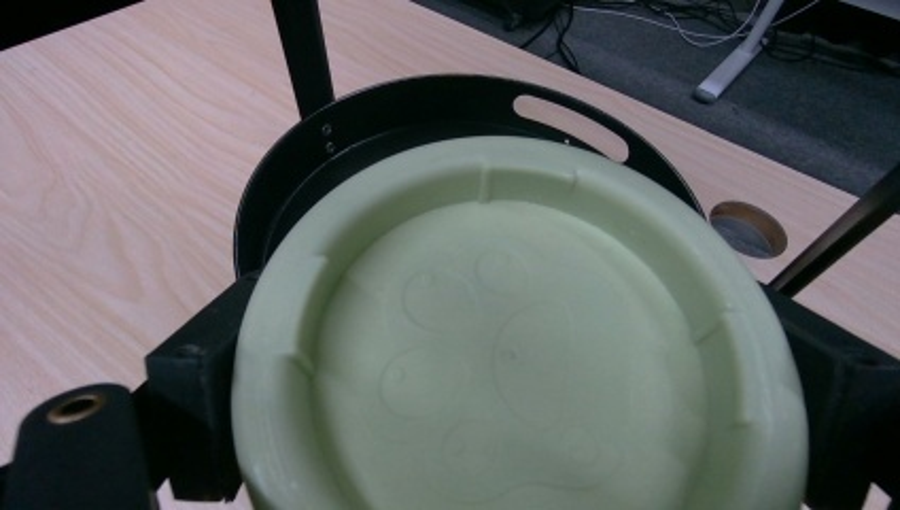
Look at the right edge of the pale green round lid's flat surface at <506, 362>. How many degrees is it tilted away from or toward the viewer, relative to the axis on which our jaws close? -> 1° away
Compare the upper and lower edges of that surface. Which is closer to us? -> Lower
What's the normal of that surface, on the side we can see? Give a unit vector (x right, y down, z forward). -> [0.02, -0.41, -0.91]
